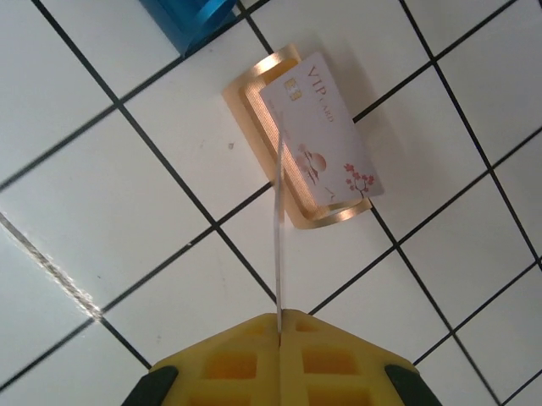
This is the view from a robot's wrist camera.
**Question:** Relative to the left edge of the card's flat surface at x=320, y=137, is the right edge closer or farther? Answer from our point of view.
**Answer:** Closer.

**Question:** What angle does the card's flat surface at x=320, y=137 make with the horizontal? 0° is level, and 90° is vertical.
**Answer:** 50 degrees.

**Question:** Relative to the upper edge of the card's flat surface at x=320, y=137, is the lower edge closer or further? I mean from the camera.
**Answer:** Further.

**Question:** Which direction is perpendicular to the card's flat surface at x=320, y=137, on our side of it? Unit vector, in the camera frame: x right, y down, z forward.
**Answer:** x=-0.51, y=0.52, z=-0.69

